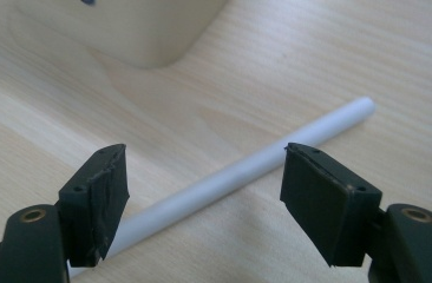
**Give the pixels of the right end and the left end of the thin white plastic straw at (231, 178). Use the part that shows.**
(372, 100) and (104, 247)

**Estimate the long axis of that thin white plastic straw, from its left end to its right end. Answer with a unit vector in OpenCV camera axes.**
[0.84, -0.43, 0.33]

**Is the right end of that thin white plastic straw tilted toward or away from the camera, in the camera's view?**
Away from the camera.

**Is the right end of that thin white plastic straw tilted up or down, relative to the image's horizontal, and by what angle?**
29° up.

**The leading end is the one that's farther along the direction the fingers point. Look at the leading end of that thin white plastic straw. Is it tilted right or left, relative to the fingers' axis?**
Right.

